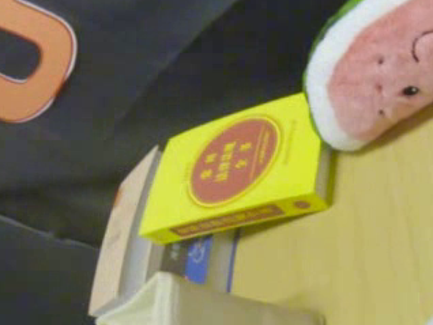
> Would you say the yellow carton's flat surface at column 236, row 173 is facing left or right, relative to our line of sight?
Left.
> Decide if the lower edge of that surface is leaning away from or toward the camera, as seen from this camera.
Toward the camera.
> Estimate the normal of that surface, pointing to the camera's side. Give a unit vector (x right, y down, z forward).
x=-0.60, y=-0.54, z=-0.59
